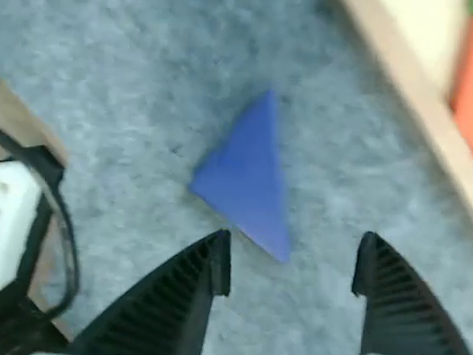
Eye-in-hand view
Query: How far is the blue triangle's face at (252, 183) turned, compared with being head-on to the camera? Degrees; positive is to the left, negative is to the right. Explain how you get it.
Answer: Normal (right, down, forward): x=-0.09, y=0.24, z=-0.97
Result: 3
